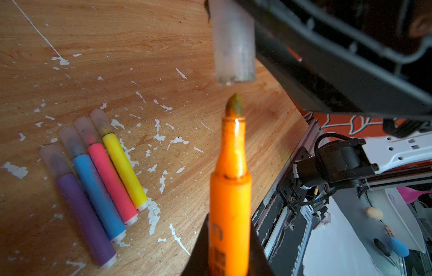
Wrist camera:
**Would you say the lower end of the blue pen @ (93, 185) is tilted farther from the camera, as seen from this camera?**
no

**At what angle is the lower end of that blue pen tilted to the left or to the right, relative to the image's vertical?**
to the right by 27°

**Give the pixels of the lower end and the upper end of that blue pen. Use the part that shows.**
(121, 240) and (64, 127)

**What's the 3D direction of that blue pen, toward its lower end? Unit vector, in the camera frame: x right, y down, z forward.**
[0.54, 0.84, -0.09]

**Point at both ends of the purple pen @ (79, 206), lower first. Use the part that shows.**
(111, 265) and (47, 145)

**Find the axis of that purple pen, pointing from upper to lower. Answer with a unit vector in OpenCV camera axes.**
[0.56, 0.82, -0.08]

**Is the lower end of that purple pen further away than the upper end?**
no

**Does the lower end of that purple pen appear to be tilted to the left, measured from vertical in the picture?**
no

